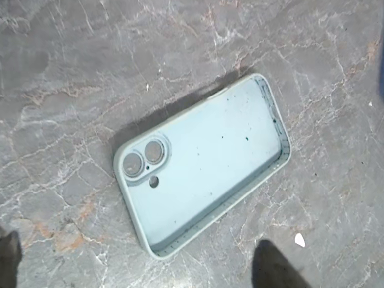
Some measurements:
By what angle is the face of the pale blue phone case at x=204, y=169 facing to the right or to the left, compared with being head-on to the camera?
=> right by 36°
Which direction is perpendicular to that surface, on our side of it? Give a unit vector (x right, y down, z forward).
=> x=0.56, y=0.02, z=-0.83
